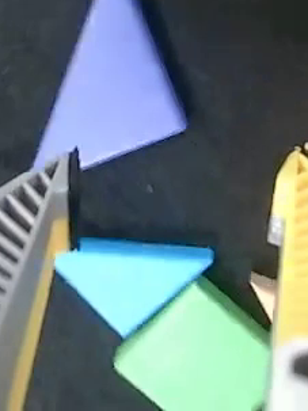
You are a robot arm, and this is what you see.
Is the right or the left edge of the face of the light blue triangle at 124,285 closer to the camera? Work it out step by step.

Normal (right, down, forward): [-0.11, 0.33, -0.94]
Result: the right edge

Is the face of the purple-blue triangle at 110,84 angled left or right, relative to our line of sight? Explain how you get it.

Normal (right, down, forward): [-0.13, 0.34, -0.93]
Result: left

